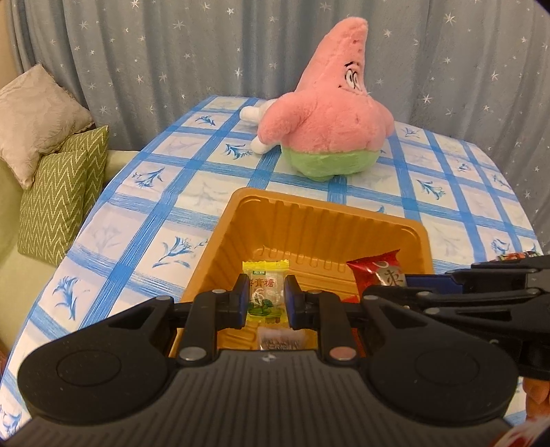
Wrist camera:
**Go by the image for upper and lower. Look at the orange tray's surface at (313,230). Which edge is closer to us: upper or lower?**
upper

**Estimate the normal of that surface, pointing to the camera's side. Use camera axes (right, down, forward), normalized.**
[-0.20, 0.51, -0.84]

